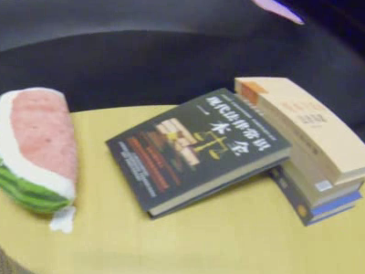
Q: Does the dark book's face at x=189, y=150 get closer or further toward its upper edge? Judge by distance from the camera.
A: Further
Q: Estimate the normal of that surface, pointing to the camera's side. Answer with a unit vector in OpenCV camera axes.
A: (-0.22, -0.60, -0.77)
